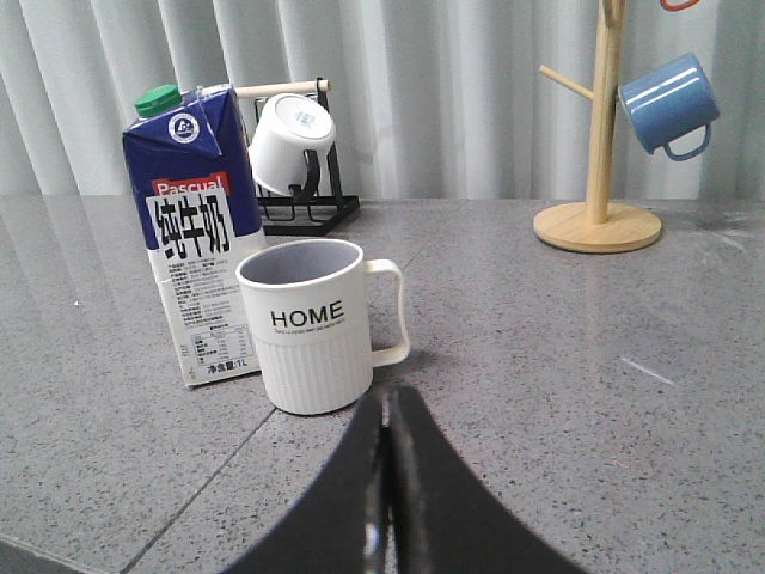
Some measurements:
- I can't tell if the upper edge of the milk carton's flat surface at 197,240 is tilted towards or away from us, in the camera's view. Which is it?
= Towards us
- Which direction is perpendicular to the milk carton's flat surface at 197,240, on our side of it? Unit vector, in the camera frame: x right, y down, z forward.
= x=0.24, y=0.37, z=-0.90
